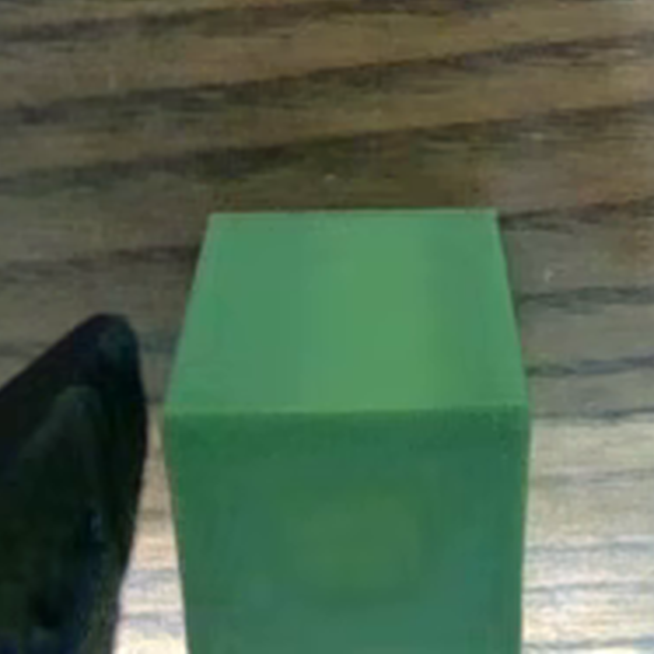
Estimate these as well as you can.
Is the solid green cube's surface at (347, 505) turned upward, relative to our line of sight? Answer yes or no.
no
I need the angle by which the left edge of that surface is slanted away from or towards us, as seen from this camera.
0°
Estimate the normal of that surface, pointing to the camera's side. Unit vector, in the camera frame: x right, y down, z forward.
(-0.02, 0.54, -0.84)
